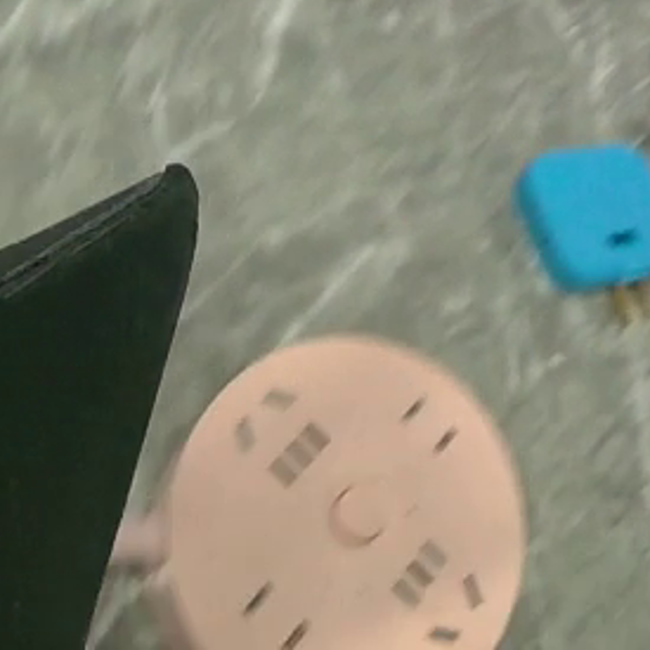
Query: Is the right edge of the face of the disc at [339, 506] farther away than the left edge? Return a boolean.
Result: True
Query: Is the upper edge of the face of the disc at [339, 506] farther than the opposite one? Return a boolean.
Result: True
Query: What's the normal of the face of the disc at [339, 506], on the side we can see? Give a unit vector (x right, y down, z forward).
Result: [0.30, -0.37, -0.88]
